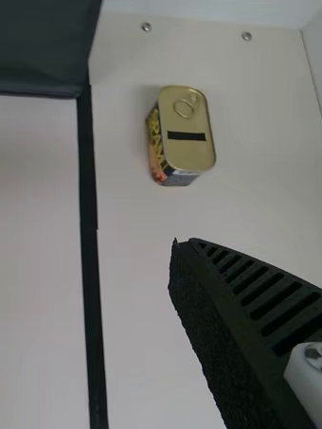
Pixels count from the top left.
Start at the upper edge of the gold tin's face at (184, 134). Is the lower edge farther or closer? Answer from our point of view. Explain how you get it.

Normal (right, down, forward): [0.32, -0.29, -0.90]
Result: closer

